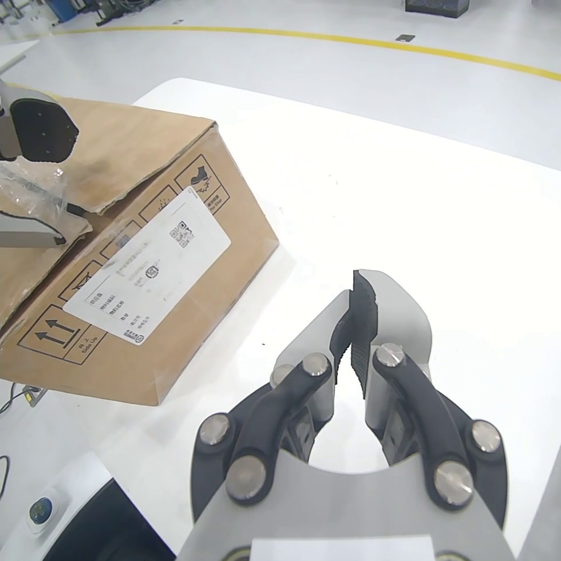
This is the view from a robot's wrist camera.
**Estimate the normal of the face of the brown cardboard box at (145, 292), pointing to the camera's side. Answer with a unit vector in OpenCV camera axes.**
(0.75, 0.37, -0.55)

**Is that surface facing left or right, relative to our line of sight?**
right

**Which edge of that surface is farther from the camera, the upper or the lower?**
lower

